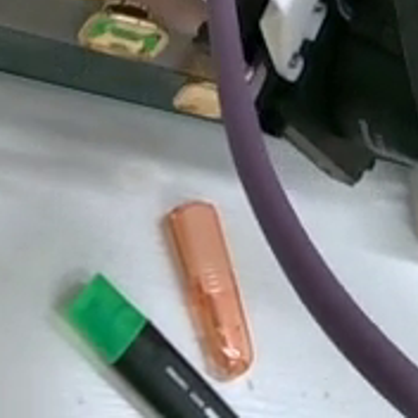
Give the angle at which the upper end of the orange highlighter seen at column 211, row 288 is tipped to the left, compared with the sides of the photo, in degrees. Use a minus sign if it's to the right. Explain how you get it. Ends: upper column 189, row 201; lower column 235, row 381
Result: 14
